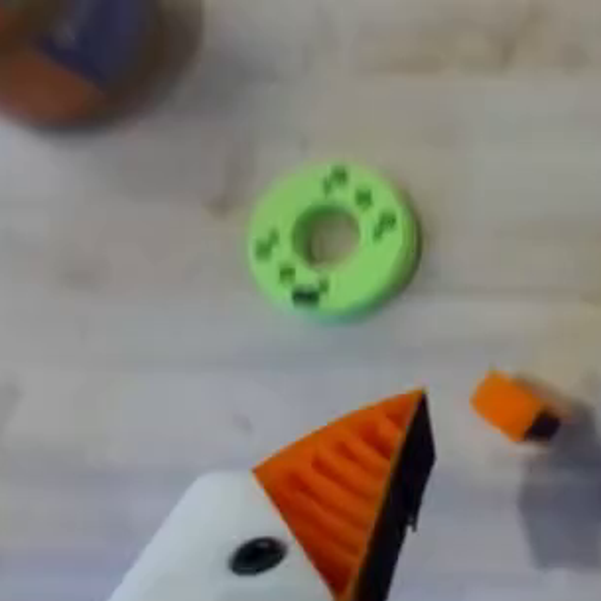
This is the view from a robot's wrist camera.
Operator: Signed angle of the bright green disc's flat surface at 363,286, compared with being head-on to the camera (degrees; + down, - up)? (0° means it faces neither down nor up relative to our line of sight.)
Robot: -15
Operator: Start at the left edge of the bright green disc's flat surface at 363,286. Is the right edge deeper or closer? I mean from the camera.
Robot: closer
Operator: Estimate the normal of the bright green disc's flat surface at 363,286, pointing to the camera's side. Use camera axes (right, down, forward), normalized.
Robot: [-0.43, -0.23, -0.87]
